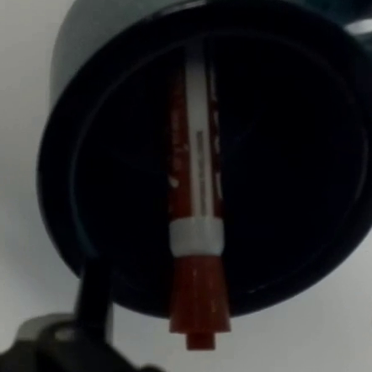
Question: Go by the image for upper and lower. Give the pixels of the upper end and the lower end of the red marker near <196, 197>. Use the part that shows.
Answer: <191, 42> and <201, 349>

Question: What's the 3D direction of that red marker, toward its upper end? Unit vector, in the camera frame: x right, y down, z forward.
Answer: x=-0.03, y=-0.97, z=0.24

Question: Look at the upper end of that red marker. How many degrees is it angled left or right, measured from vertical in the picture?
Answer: Left by 2°

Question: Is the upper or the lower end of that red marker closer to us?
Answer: Lower

